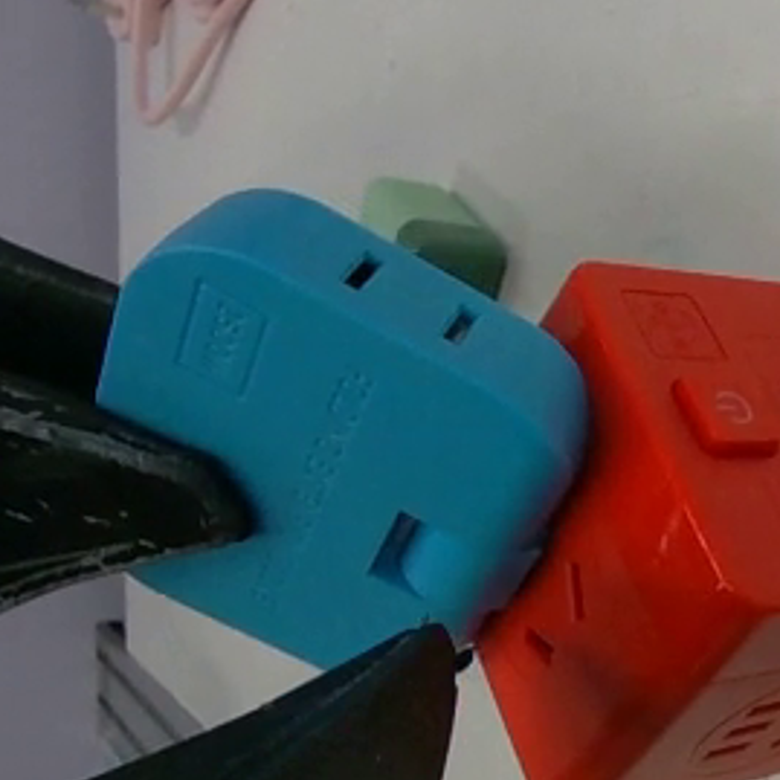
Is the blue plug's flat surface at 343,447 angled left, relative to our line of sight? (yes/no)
Yes
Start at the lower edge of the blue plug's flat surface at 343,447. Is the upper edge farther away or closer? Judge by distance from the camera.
Closer
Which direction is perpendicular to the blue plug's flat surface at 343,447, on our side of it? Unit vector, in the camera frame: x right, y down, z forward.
(-0.31, 0.53, -0.78)
